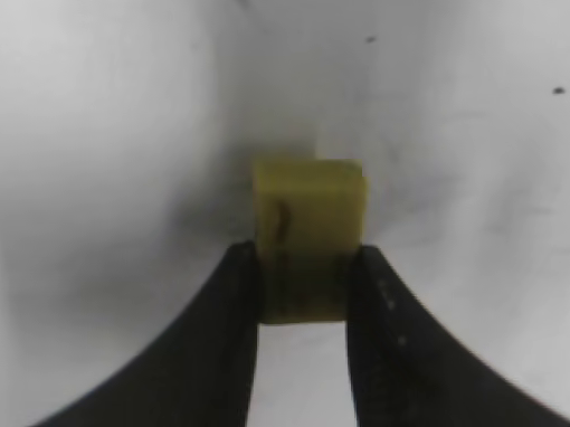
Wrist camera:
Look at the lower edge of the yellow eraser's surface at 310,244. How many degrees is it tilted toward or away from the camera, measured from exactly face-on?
38 deg away
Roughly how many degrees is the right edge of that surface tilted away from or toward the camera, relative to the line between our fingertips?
2 deg away
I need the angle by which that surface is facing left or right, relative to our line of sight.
4 deg right
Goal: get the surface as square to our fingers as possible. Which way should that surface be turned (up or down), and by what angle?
turn it 6 deg up
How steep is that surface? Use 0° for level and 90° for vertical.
7 deg
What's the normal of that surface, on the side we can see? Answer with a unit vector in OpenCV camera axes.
[0.01, 0.57, -0.82]
